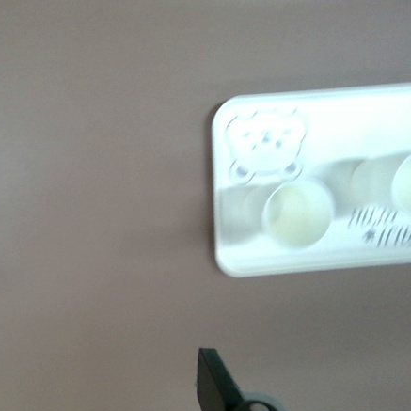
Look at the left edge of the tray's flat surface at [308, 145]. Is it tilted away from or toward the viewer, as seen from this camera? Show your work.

Normal (right, down, forward): x=0.28, y=0.10, z=-0.95
Result: Toward the viewer

